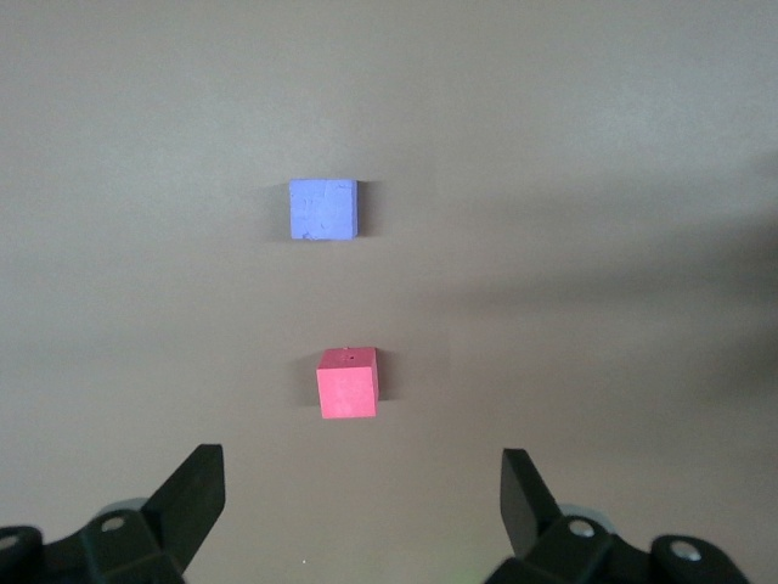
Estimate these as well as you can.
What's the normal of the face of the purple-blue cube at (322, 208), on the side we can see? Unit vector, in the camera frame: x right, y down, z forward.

[-0.02, 0.24, -0.97]

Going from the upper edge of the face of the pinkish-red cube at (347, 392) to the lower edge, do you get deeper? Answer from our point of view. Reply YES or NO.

YES

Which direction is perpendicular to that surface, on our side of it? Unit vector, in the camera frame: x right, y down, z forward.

[-0.02, 0.21, -0.98]

